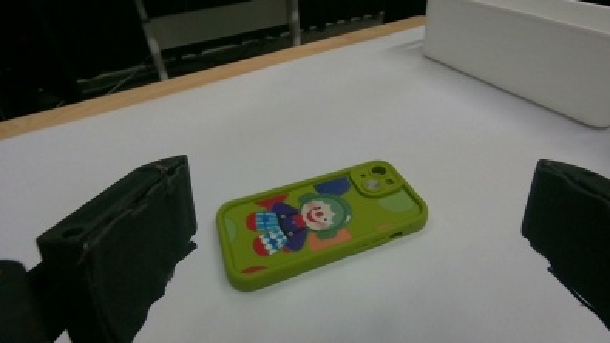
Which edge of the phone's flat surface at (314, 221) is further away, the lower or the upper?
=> Upper.
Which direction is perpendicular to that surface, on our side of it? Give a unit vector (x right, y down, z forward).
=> x=-0.05, y=-0.75, z=-0.66
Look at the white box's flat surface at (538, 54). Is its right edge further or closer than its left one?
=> Closer.
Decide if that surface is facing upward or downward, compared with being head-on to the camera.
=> Down.
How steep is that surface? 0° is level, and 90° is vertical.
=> 86°.
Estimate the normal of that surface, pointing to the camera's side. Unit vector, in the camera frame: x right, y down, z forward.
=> x=-0.85, y=0.41, z=-0.31
